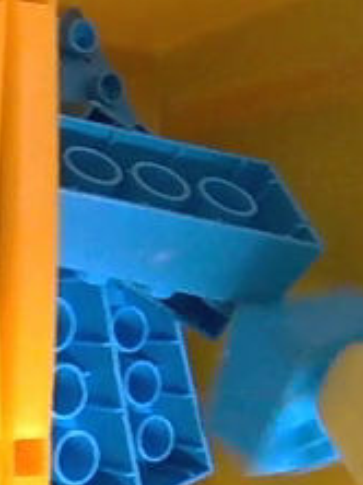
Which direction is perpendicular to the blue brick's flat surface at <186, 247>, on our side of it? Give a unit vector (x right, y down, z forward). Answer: [0.43, 0.50, -0.75]
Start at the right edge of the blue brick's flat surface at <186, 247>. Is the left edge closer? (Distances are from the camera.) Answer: Yep.
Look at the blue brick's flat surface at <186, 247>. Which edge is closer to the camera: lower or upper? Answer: The upper edge.
